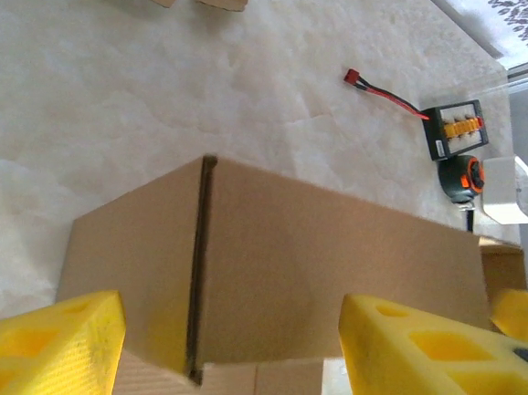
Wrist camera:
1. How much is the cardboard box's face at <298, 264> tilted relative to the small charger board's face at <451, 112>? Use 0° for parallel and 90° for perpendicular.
4°
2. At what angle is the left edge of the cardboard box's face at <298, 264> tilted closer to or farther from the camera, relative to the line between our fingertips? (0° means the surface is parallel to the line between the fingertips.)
35° closer to the camera
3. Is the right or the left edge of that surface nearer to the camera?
the left edge
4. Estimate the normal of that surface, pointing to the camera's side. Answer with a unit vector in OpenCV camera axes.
x=0.64, y=-0.15, z=-0.75
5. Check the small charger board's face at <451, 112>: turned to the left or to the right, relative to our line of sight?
to the right
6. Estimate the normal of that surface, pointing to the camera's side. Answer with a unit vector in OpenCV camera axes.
x=0.63, y=-0.08, z=-0.77
